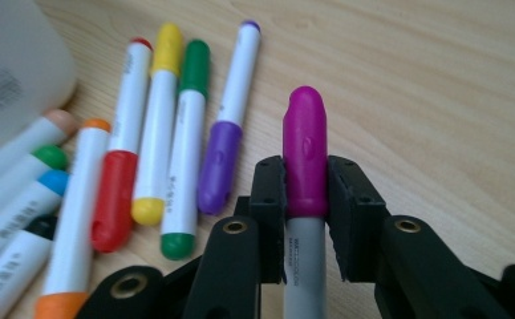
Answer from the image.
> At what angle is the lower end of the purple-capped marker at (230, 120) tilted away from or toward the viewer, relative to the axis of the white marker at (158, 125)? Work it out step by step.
Ends: lower (210, 213); upper (251, 20)
Axis, upper to lower (right, down, forward): x=-0.12, y=0.86, z=-0.50
Other ends: lower (146, 224); upper (172, 24)
Other axis, upper to lower: x=0.06, y=0.87, z=-0.49
Result: 0°
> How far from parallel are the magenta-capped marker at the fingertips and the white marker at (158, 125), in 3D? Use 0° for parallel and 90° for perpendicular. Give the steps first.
Ends: lower (309, 217); upper (302, 87)
Axis, upper to lower (right, down, forward): x=-0.01, y=0.94, z=-0.35
Other ends: upper (172, 24); lower (146, 224)
Other axis, lower to upper: x=-0.06, y=-0.87, z=0.49
Result: 9°
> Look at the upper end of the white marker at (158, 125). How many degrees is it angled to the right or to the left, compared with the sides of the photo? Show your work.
Ends: upper (172, 24); lower (146, 224)
Result: right by 7°
